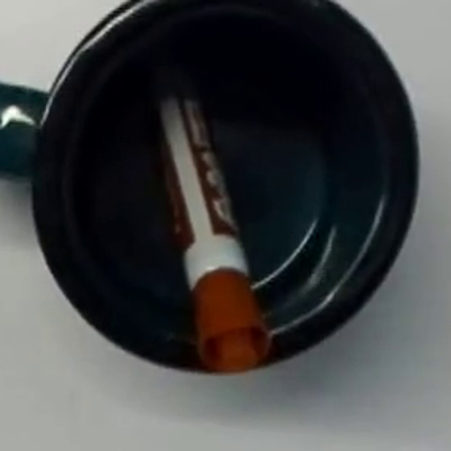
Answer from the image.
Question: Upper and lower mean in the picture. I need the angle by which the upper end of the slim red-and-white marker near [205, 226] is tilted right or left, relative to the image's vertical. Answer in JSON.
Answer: {"direction": "left", "degrees": 14}

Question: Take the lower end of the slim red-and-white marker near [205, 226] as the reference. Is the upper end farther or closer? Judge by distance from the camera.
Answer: farther

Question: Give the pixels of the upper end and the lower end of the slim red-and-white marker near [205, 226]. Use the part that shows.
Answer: [168, 75] and [240, 371]

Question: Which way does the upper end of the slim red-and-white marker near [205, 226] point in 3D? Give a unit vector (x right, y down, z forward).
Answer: x=-0.18, y=-0.68, z=0.71

